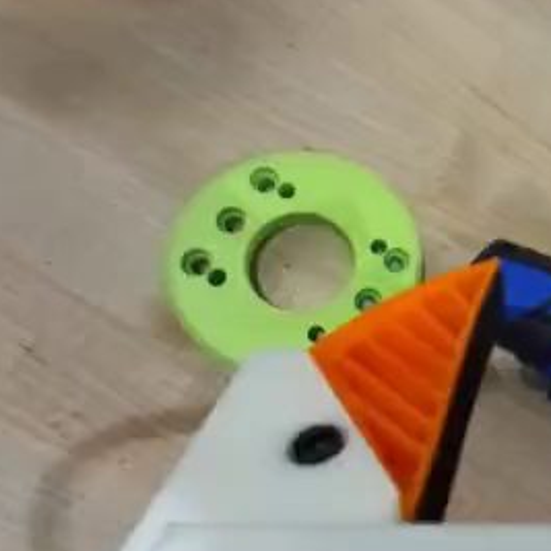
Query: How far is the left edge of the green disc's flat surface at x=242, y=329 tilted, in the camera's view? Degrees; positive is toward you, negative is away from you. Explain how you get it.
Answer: Normal (right, down, forward): (-0.07, -0.15, -0.99)
Result: -6
